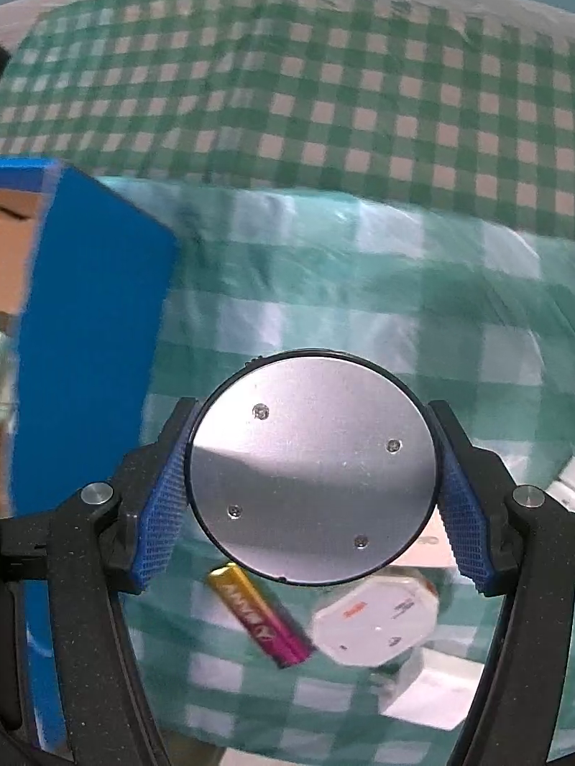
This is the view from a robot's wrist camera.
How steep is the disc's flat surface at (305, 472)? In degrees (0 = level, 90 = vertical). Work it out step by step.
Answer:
Normal (right, down, forward): (-0.08, 0.01, -1.00)
Up: (-0.16, 0.07, -0.98)
Result: 6 deg
